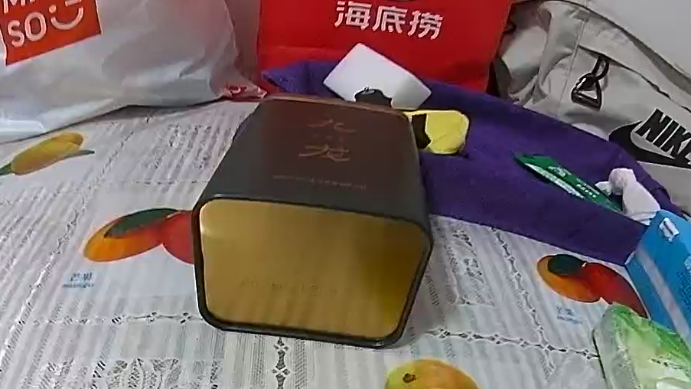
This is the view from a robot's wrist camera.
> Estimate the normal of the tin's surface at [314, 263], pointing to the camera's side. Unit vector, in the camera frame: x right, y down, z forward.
[-0.04, 0.48, -0.88]
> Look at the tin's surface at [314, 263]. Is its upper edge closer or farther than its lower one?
closer
